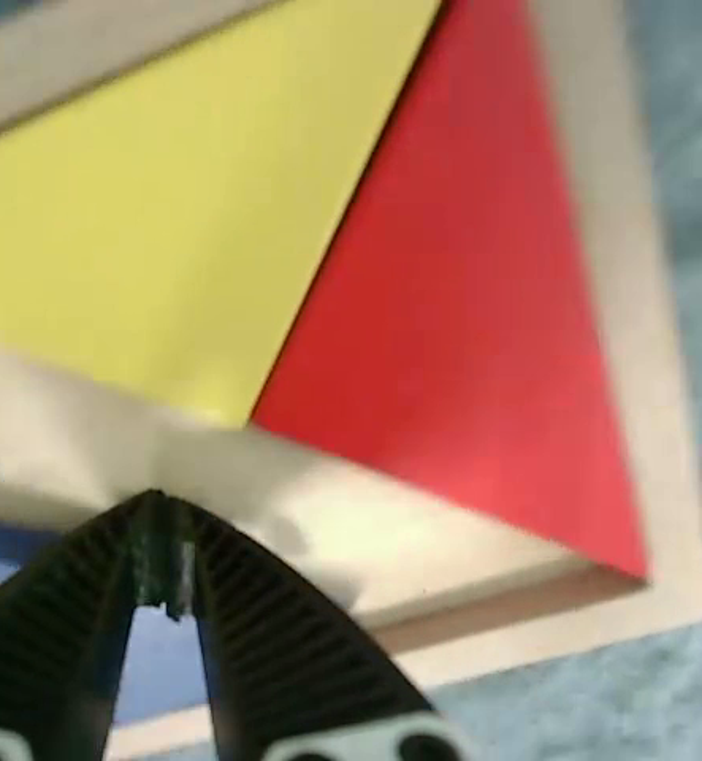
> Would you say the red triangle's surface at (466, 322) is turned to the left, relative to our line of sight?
no
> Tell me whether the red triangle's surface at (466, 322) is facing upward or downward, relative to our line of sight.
down
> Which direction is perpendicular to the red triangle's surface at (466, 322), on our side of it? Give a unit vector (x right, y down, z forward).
(0.15, 0.37, -0.92)
